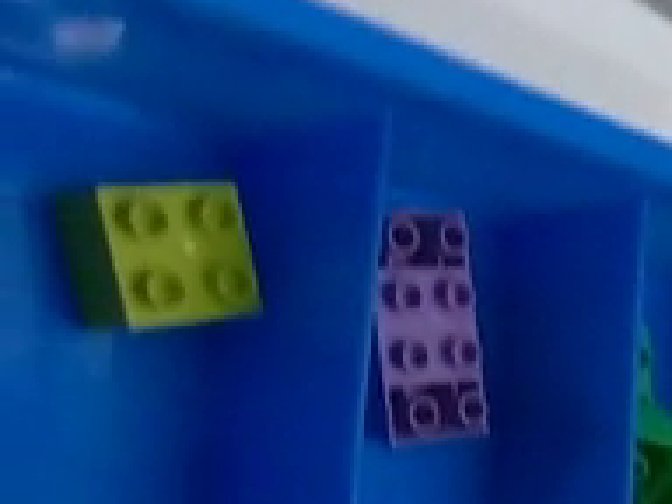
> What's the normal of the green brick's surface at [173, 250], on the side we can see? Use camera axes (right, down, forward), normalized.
(0.54, -0.12, -0.83)
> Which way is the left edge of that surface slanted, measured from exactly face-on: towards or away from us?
towards
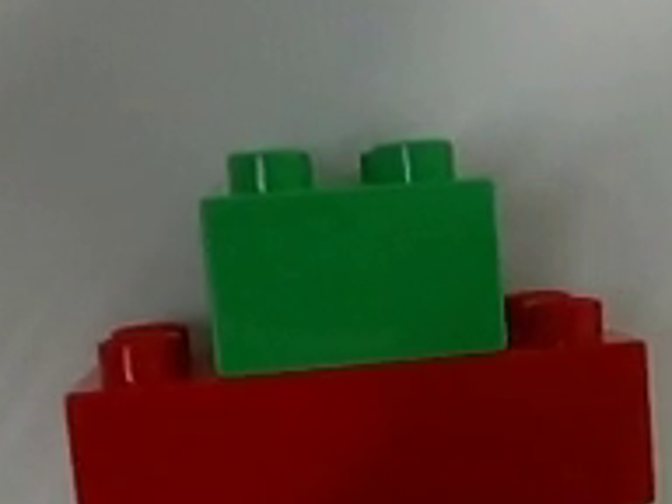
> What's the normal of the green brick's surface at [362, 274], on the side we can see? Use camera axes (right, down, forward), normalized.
(0.01, 0.07, -1.00)
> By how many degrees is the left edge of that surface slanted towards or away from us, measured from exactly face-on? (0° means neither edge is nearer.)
2 degrees towards
